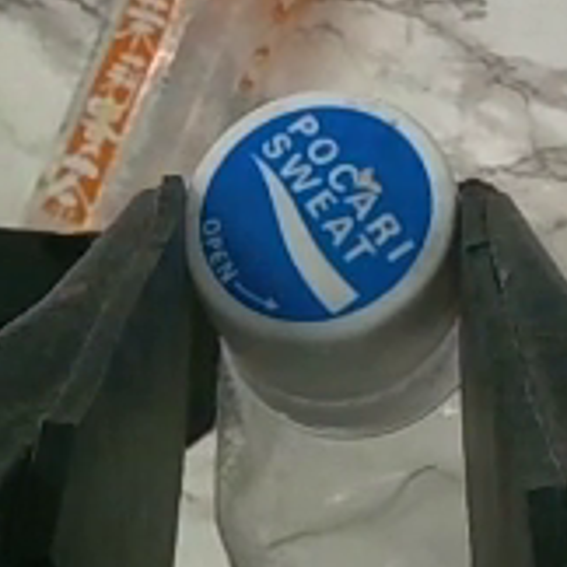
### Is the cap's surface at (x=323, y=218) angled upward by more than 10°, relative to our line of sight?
Yes

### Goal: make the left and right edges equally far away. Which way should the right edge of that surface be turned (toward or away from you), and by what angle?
Turn it away from me by 8°

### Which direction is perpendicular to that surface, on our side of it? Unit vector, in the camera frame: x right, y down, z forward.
[-0.16, -0.31, -0.94]

